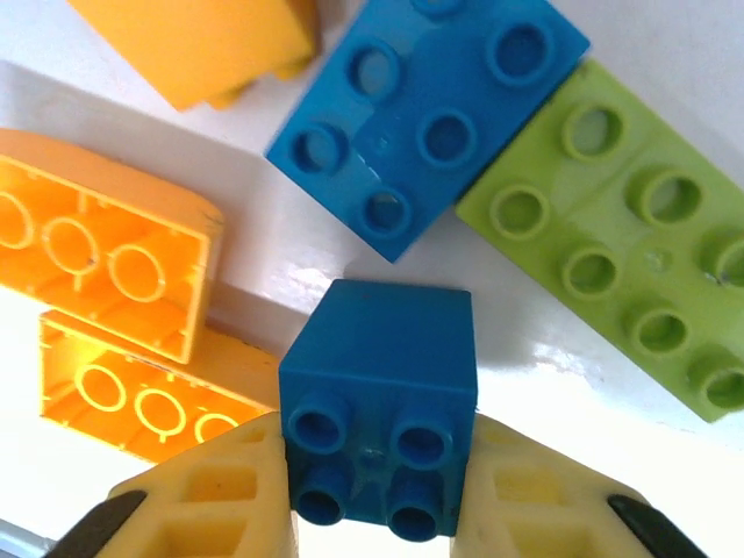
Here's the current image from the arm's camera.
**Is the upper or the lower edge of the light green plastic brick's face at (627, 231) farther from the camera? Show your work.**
Normal (right, down, forward): x=-0.19, y=0.31, z=-0.93
Result: The lower edge.

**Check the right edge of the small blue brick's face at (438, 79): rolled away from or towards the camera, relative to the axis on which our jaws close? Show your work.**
Normal (right, down, forward): x=-0.17, y=0.34, z=-0.92
Line between the fingertips: x=1.00, y=0.01, z=0.00
Result: Towards the camera.

